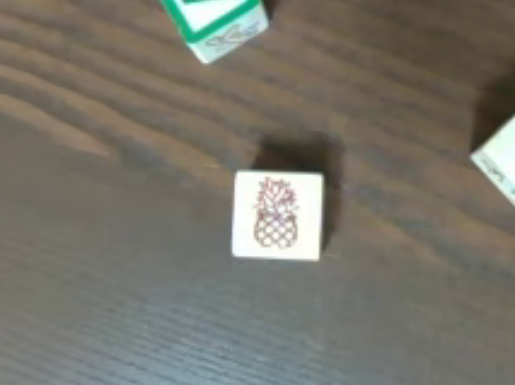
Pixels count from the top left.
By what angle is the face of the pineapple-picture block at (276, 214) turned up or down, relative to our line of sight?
0 degrees
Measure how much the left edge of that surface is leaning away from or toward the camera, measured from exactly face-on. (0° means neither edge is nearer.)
away by 6 degrees
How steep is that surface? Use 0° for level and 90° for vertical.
2 degrees
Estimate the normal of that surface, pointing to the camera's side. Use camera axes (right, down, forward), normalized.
x=-0.14, y=-0.03, z=-0.99
